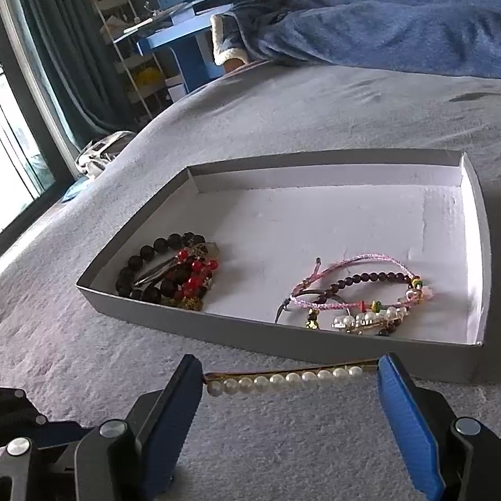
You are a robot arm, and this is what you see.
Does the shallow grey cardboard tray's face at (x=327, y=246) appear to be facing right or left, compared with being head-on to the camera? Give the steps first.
Normal (right, down, forward): (-0.32, -0.74, -0.59)
Result: Left
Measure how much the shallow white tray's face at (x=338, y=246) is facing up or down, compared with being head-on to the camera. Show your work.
Normal (right, down, forward): (-0.32, -0.74, -0.59)
Result: 49° up
